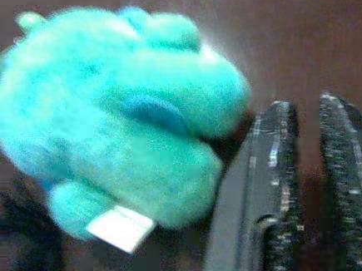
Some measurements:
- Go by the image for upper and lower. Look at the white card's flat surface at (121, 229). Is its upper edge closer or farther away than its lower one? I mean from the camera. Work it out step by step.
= Normal (right, down, forward): (-0.17, -0.53, -0.83)
Result: Farther away.
